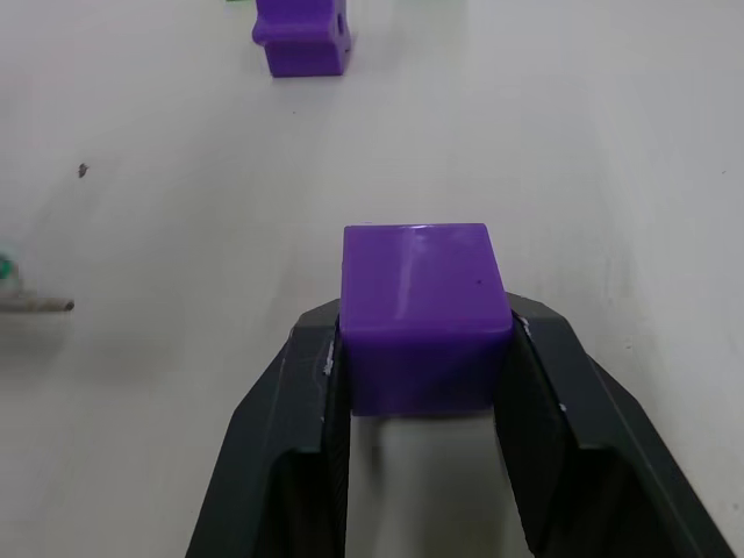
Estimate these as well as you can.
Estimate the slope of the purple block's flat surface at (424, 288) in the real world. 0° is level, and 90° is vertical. 9°
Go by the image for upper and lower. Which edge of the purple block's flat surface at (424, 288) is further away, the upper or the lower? the upper edge
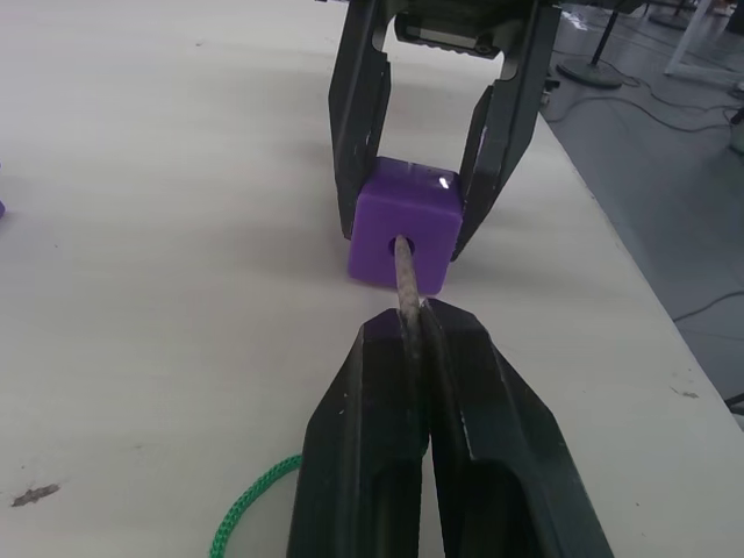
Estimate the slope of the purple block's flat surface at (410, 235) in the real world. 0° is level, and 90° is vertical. 81°
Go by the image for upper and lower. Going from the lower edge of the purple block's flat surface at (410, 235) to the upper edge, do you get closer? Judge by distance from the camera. yes
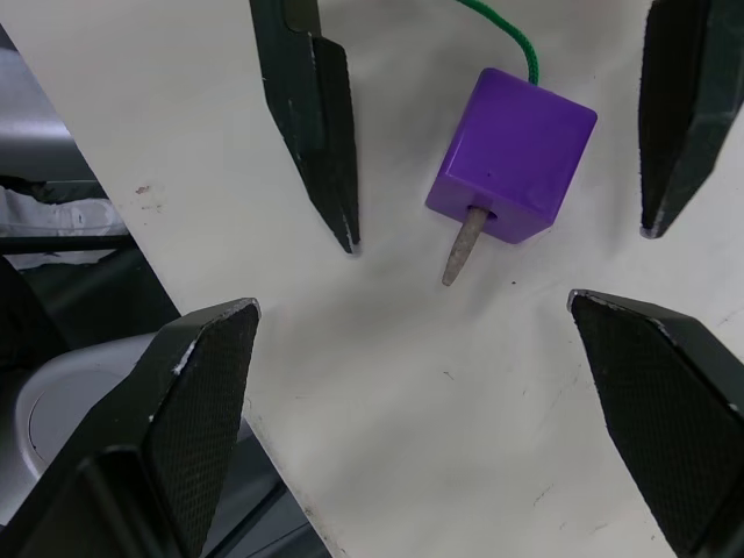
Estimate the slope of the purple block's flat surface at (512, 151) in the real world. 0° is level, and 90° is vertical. 1°
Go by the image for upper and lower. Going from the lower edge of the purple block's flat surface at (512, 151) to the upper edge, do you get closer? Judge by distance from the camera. no
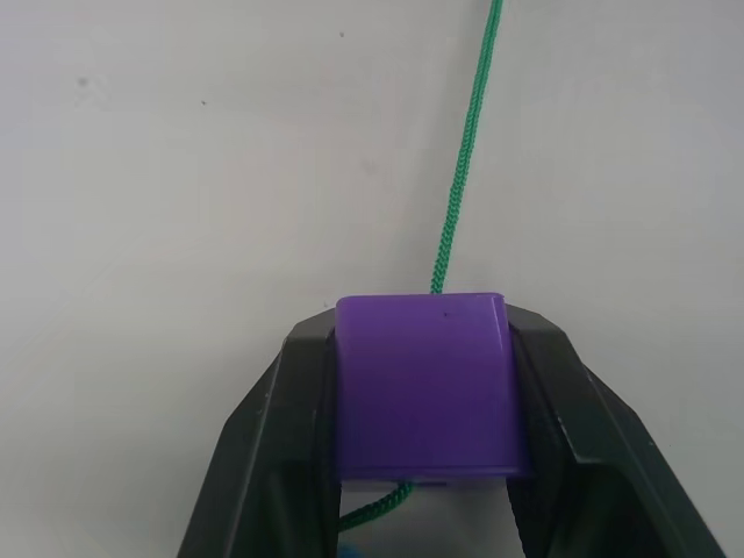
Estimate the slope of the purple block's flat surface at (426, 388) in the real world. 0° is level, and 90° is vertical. 3°
